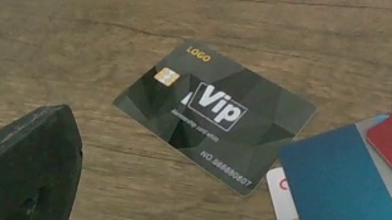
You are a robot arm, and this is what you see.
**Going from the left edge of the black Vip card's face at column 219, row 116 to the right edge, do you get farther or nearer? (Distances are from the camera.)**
nearer

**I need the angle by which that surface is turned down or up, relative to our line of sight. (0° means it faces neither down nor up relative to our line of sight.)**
up by 37°

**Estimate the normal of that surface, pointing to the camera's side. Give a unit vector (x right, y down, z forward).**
[-0.17, -0.61, -0.77]

